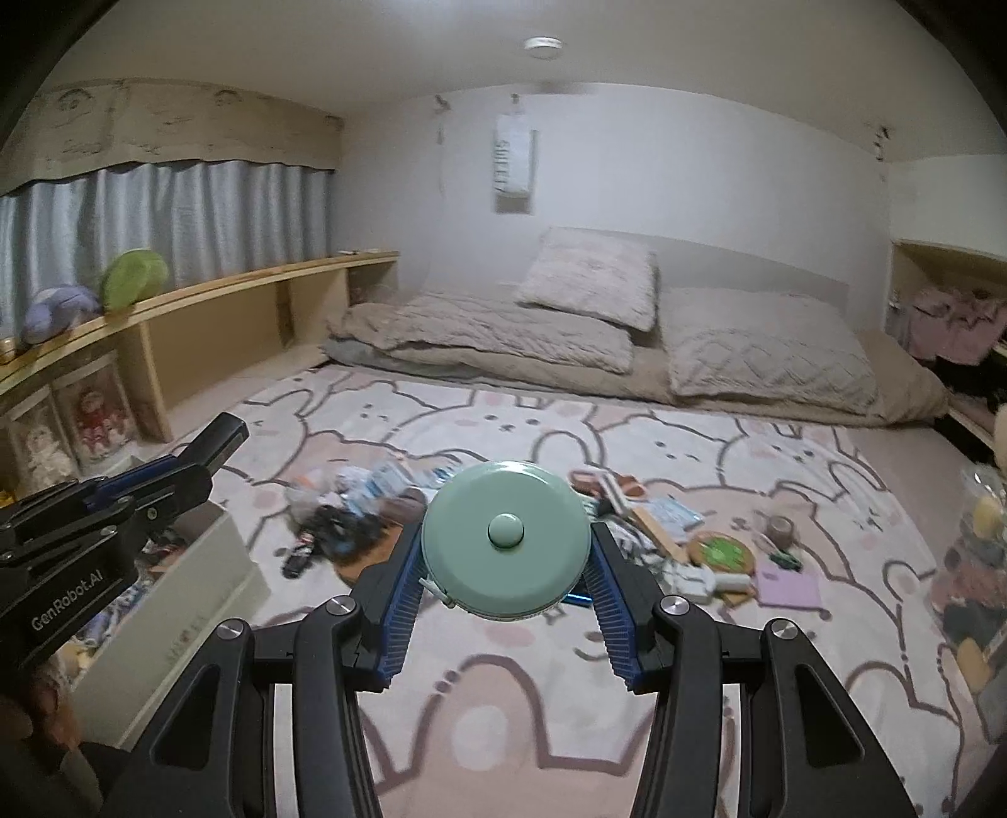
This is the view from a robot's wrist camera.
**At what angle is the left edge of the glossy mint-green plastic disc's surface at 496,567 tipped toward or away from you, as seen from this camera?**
2° away from me.

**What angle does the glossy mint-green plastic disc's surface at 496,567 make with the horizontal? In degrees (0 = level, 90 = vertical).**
29°.

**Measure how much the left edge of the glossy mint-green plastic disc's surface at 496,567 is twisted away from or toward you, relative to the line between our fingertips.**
1° away from me.

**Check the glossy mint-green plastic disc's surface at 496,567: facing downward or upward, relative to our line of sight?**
Upward.

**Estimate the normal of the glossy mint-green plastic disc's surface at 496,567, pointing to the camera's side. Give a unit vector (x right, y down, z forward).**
x=-0.01, y=-0.61, z=-0.79

